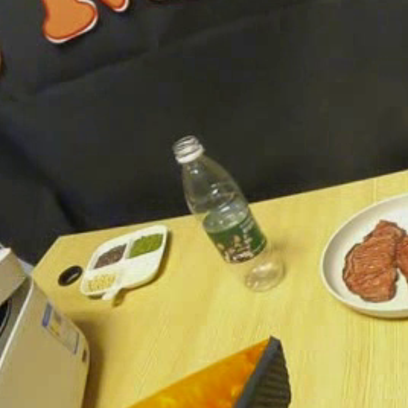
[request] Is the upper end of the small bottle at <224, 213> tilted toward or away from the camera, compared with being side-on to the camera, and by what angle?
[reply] Toward by 21 degrees
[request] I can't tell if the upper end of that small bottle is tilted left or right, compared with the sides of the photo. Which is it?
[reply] Left
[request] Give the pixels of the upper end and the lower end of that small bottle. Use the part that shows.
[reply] <181, 138> and <271, 287>
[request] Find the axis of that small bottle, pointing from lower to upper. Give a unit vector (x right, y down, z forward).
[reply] x=-0.45, y=-0.84, z=-0.32
